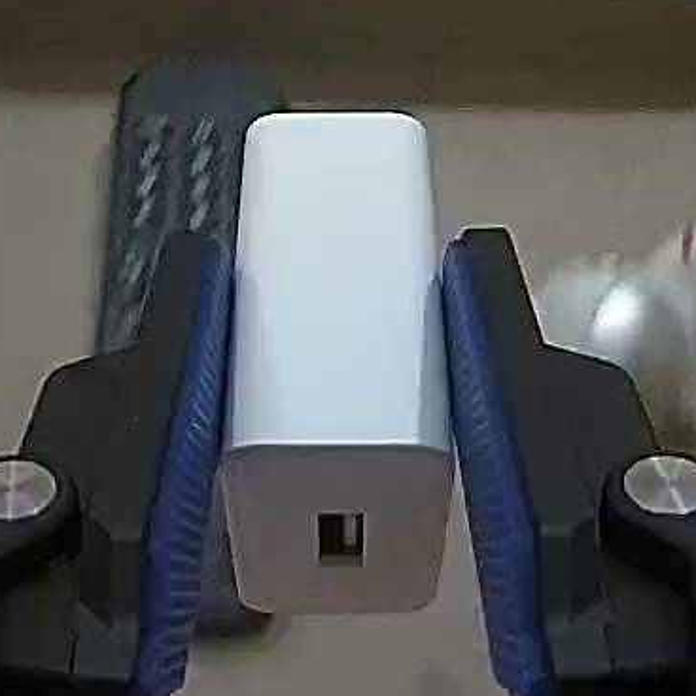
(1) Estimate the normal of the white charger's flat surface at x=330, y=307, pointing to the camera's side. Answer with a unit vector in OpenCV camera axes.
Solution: [0.04, -0.63, -0.78]
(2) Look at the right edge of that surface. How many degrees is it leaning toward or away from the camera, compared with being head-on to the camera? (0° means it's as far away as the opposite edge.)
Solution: away from the camera by 2 degrees
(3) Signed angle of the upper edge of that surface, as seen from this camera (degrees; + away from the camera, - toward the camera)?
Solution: 41
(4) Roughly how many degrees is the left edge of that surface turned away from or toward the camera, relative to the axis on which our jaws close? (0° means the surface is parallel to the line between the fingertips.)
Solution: toward the camera by 1 degree
